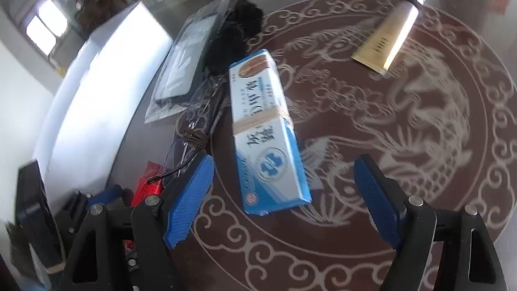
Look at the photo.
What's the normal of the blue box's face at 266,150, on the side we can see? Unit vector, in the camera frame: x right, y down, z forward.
(-0.46, -0.30, -0.84)
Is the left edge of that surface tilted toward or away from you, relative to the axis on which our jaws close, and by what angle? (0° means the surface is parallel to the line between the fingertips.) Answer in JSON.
{"direction": "away", "degrees": 22}
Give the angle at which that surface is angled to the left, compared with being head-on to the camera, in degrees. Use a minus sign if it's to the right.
26
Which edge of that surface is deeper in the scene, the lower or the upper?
the upper edge
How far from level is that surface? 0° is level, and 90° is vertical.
4°
